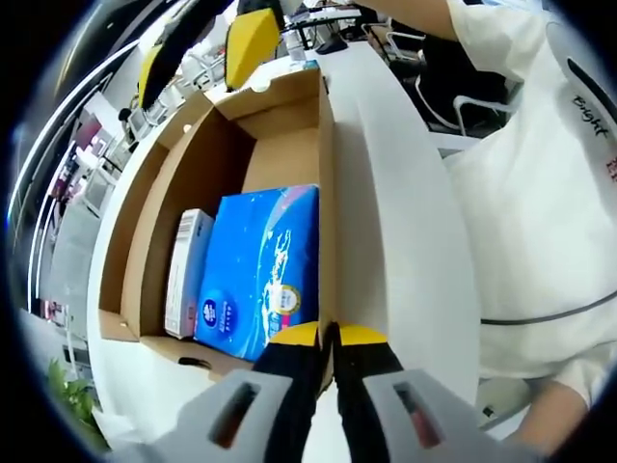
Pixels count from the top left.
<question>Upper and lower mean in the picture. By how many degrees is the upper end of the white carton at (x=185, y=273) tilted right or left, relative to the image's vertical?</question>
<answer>Right by 9°</answer>
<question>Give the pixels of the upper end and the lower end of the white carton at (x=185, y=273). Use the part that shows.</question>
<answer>(x=199, y=210) and (x=179, y=338)</answer>
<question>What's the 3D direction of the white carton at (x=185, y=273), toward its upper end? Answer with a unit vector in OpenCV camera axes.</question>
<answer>(0.05, -0.92, 0.39)</answer>
